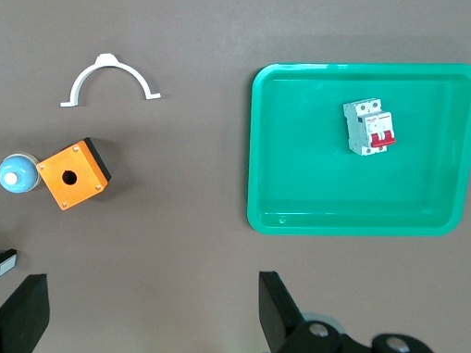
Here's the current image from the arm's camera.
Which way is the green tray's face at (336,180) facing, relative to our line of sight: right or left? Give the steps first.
Normal (right, down, forward): (0.13, 0.26, -0.96)
Result: Right.

